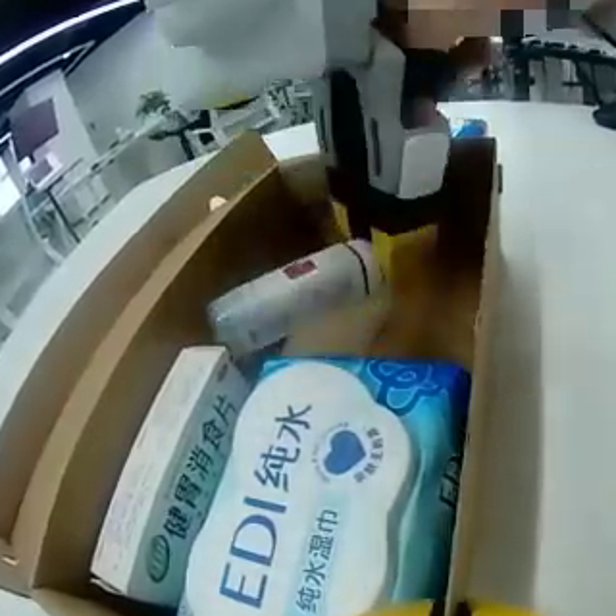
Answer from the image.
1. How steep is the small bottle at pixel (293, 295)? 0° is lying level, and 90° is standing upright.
7 degrees.
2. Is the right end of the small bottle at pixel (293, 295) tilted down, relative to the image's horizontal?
No.
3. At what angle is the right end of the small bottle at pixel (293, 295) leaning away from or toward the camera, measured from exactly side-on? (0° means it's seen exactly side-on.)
Away by 10 degrees.
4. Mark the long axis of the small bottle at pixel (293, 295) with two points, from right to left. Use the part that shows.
(375, 259) and (215, 336)
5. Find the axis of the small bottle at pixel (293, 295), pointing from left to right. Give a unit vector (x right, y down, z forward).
[0.89, -0.42, 0.18]
